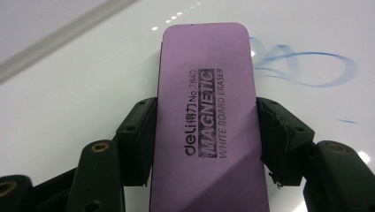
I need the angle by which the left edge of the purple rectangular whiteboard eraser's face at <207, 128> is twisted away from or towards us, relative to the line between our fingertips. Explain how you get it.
Normal (right, down, forward): x=-0.05, y=-0.33, z=-0.94
Line between the fingertips: x=1.00, y=0.00, z=0.00
Result: away by 3 degrees
